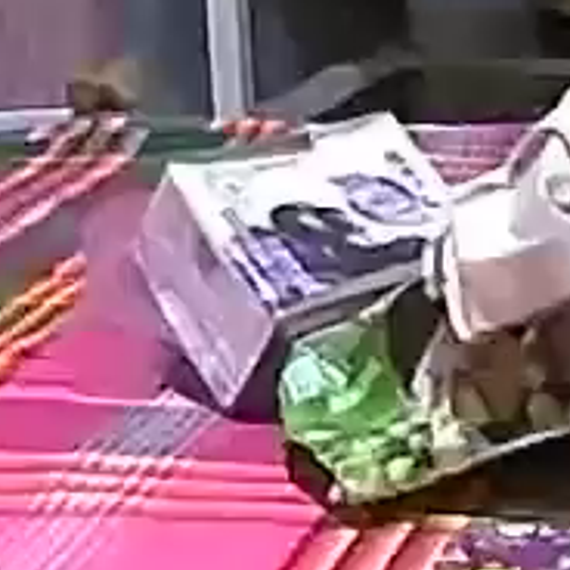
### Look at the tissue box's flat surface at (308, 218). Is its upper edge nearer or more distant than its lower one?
more distant

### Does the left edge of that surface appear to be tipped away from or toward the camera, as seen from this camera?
toward

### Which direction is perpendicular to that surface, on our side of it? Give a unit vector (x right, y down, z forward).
(0.34, -0.70, -0.63)

